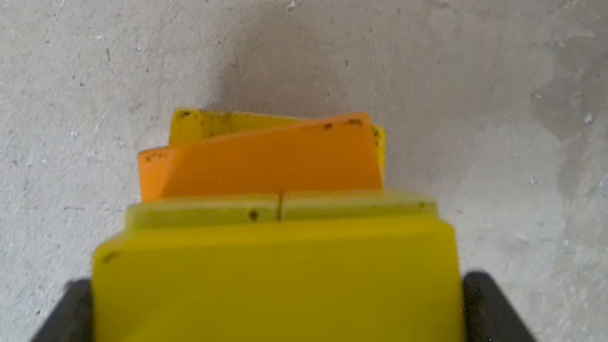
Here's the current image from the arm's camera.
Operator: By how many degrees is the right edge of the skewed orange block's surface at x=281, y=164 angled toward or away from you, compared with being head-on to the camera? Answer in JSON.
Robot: {"direction": "toward", "degrees": 3}
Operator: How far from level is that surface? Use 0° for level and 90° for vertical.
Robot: 5 degrees.
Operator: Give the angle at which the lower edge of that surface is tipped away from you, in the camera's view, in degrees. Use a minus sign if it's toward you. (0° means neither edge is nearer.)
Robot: 0
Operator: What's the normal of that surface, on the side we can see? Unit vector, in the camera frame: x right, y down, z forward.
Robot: (-0.01, 0.01, -1.00)
